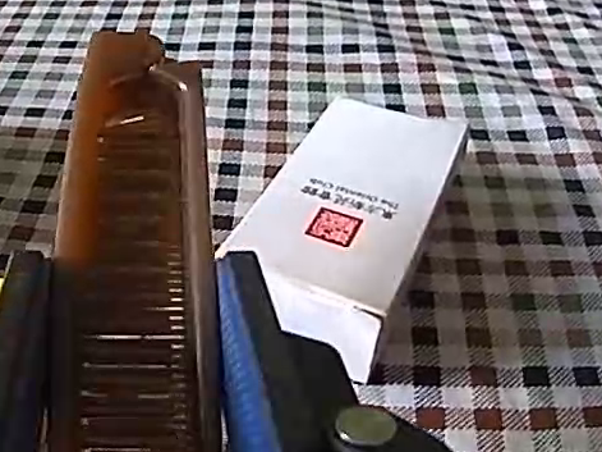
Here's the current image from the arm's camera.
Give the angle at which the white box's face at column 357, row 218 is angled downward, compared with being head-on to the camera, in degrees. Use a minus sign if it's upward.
-49
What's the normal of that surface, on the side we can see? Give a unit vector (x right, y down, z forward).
(0.05, -0.74, -0.67)
